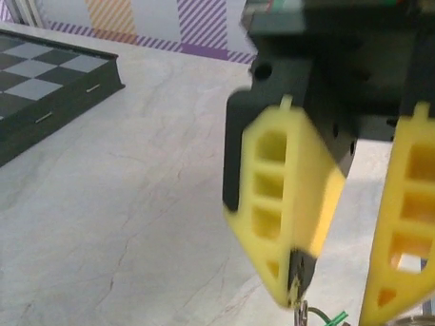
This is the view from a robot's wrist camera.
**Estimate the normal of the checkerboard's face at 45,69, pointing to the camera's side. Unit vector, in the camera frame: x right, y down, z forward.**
(-0.03, -0.82, -0.58)

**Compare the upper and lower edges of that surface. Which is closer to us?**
the lower edge

